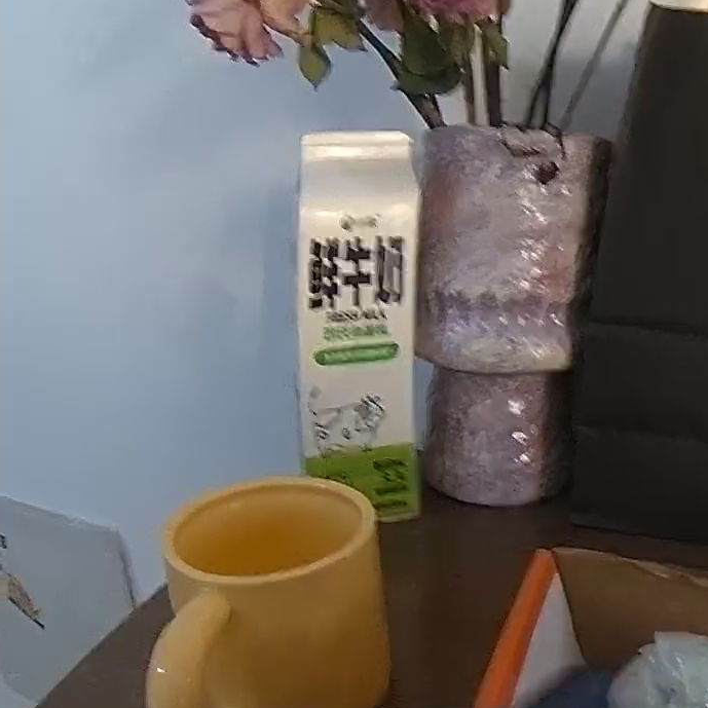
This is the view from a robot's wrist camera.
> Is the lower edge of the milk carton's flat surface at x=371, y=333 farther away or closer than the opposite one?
farther away
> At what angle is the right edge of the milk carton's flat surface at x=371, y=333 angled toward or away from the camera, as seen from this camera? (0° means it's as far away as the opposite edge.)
10° away from the camera
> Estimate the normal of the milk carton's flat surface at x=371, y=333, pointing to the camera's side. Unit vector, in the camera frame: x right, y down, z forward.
x=0.15, y=0.20, z=-0.97
